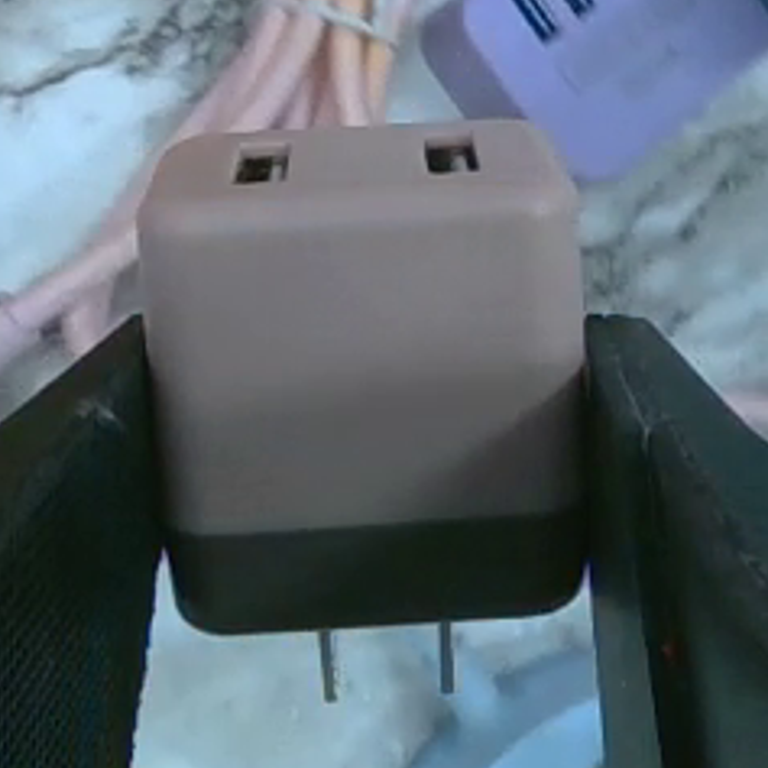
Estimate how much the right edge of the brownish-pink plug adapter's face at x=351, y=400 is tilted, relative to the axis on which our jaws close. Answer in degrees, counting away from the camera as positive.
2

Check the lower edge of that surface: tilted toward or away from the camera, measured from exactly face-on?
away

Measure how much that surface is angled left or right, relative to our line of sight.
left by 2°

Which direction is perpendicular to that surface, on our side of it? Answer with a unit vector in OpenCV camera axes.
x=0.00, y=0.44, z=-0.90

